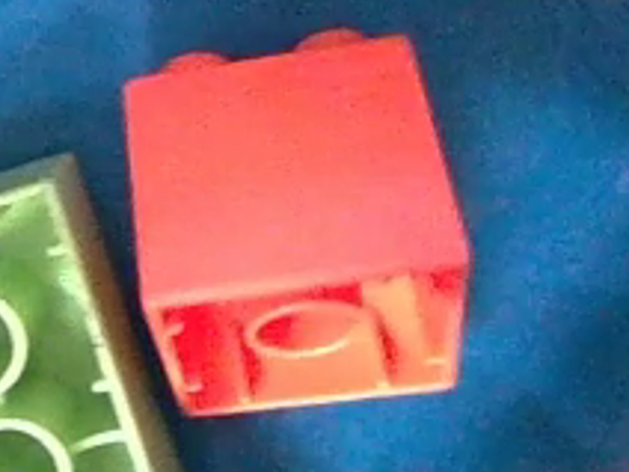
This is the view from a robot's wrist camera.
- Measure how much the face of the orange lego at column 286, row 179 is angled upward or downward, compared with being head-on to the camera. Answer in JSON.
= {"direction": "up", "degrees": 27}
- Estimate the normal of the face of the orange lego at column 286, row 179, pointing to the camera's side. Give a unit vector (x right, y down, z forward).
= x=0.03, y=-0.41, z=-0.91
